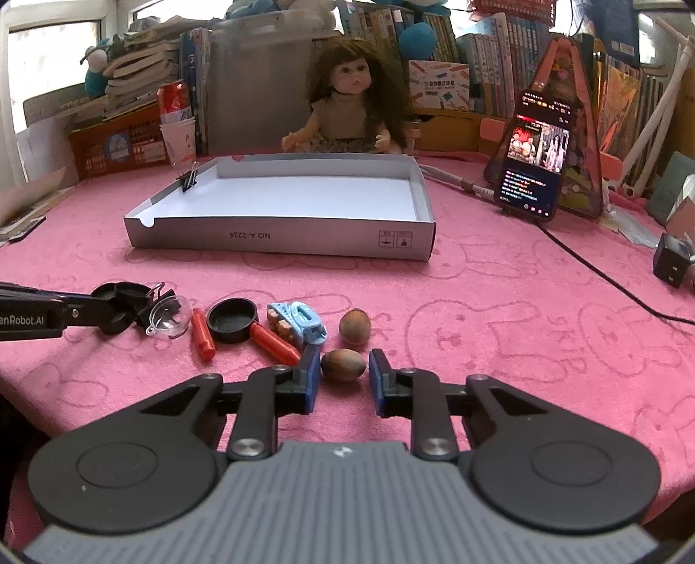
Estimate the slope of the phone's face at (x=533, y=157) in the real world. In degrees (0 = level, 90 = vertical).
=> 60°
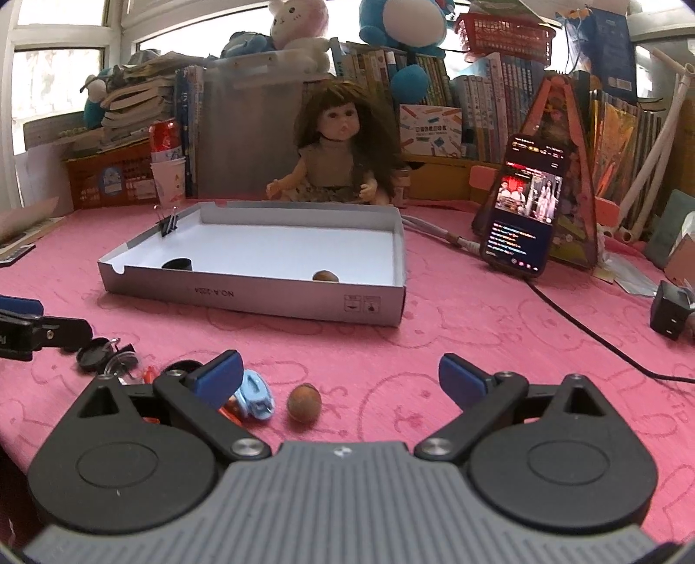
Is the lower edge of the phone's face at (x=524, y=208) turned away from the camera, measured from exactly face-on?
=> no
